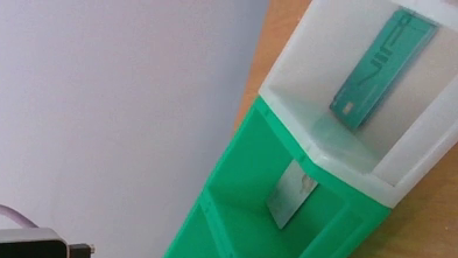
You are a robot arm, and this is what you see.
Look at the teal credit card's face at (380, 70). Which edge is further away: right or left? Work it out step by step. Normal (right, down, forward): (-0.83, -0.29, -0.47)
Result: the left edge
